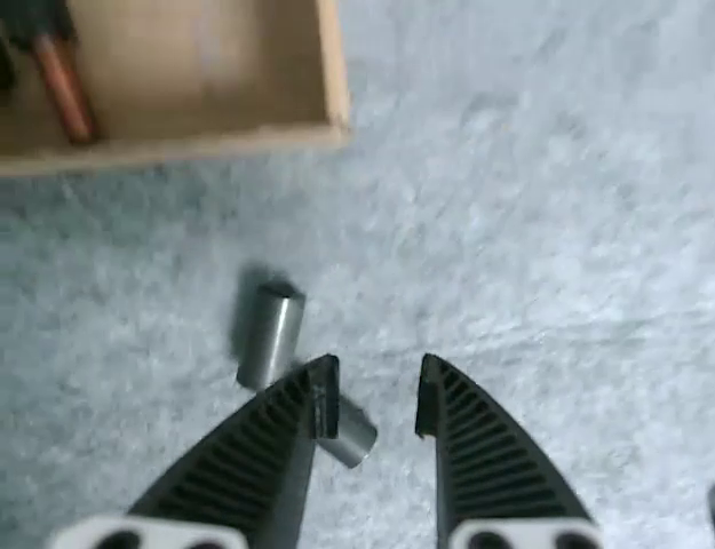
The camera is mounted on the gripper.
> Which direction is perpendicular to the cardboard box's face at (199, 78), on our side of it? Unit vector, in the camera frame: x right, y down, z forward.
(-0.01, 0.15, -0.99)
